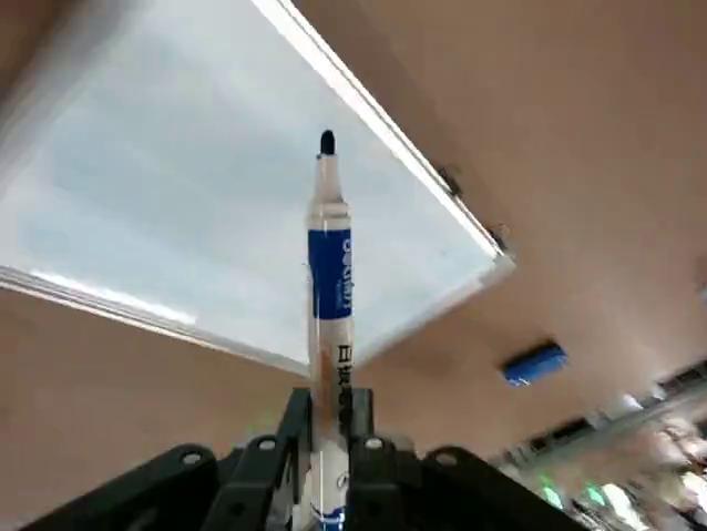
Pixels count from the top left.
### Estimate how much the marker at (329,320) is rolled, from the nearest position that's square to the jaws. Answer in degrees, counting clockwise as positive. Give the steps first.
Ends: lower (331,530); upper (328,130)
Axis, upper to lower (right, down, forward): (0.00, 0.99, 0.14)
Fingers: (0.02, -0.11, 0.99)
Result: 0

